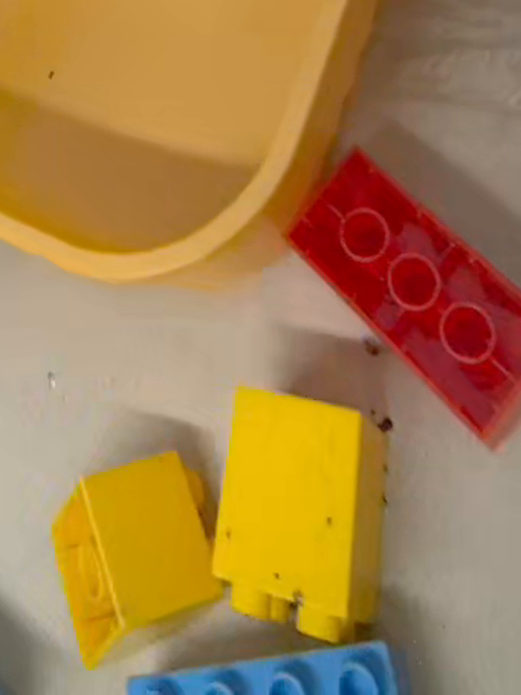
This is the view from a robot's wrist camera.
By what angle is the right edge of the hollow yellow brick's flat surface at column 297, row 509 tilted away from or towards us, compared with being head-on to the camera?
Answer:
16° towards us
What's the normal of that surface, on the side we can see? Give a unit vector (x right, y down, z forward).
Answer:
[-0.29, -0.19, -0.94]
